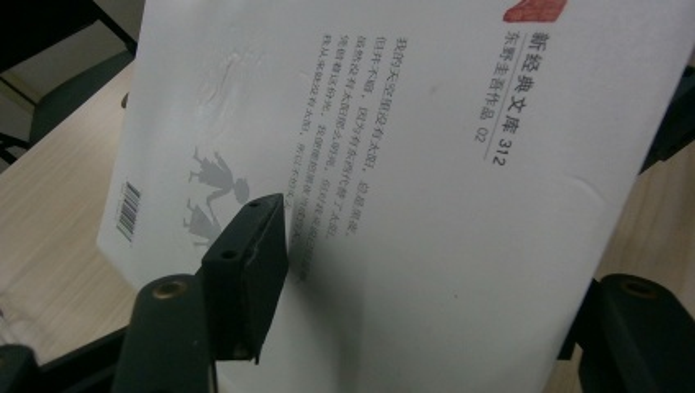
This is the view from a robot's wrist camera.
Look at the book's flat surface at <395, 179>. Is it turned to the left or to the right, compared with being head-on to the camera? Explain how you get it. Normal (right, down, forward): (-0.55, -0.04, -0.84)
Result: left
